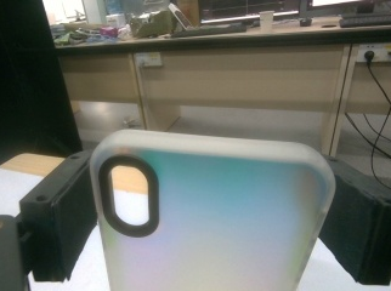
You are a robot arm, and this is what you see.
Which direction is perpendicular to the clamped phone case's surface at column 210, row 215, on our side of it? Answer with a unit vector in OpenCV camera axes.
x=-0.03, y=0.41, z=-0.91
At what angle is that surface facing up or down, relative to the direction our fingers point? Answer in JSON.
{"direction": "down", "degrees": 7}
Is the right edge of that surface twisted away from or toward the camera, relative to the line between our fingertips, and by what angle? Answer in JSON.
{"direction": "toward", "degrees": 6}
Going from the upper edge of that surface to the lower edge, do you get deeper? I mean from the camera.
Yes.
